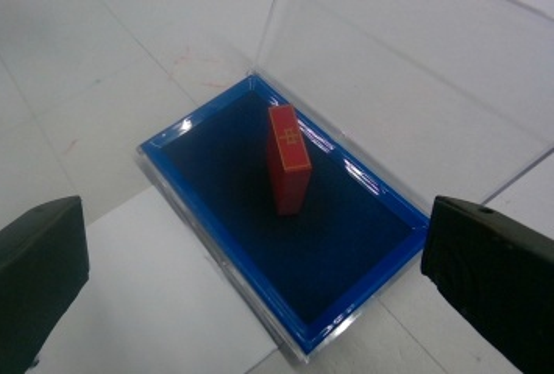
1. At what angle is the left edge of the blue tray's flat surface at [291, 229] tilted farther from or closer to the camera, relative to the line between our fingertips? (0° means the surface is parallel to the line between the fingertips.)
6 degrees farther from the camera
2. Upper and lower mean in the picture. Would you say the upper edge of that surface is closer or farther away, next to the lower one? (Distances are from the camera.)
farther away
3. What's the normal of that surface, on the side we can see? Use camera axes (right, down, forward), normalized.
[0.04, -0.46, -0.89]
